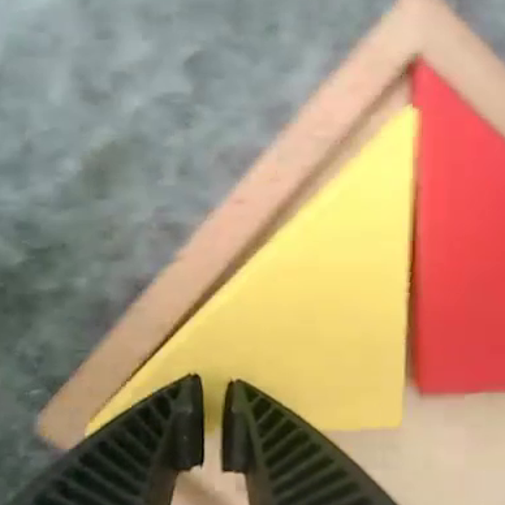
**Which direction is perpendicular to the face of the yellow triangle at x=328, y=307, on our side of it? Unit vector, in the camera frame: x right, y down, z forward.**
(0.04, -0.01, -1.00)

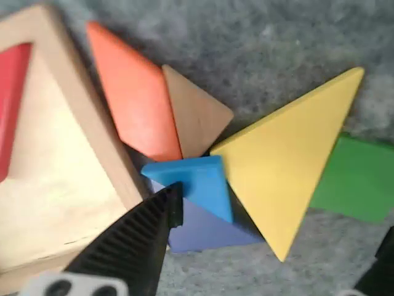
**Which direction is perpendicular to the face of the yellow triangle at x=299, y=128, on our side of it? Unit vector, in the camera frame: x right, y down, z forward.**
(-0.16, 0.34, -0.93)

